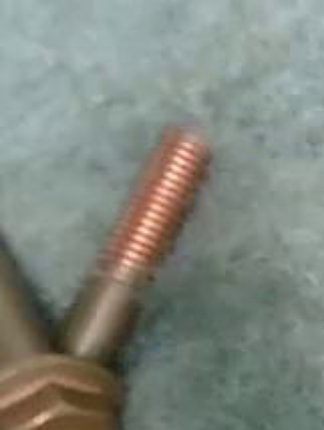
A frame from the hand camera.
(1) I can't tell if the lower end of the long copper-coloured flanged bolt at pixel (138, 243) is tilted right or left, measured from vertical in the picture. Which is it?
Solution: left
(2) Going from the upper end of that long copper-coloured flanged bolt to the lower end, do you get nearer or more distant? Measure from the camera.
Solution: more distant
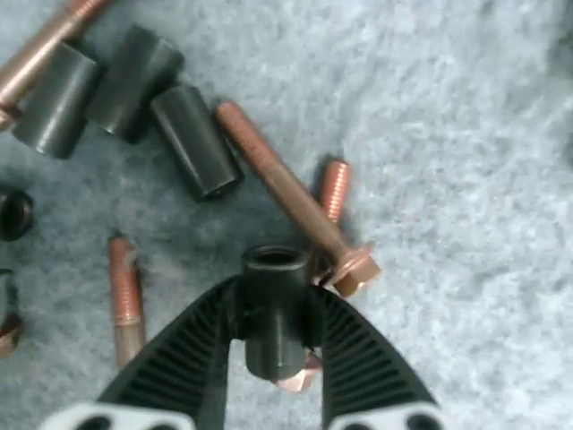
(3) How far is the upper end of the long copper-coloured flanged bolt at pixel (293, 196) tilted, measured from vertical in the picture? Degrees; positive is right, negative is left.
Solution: -39
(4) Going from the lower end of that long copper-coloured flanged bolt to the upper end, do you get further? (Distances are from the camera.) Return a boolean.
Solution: true
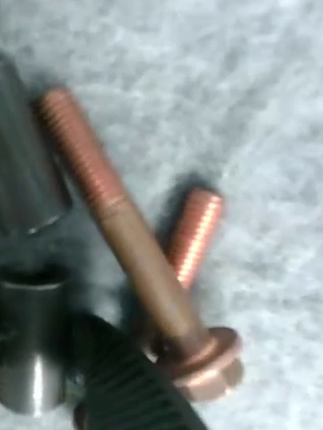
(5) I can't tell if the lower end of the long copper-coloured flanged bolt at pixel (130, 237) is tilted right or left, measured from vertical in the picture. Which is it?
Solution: right
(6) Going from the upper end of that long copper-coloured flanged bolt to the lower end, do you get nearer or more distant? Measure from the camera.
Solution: more distant
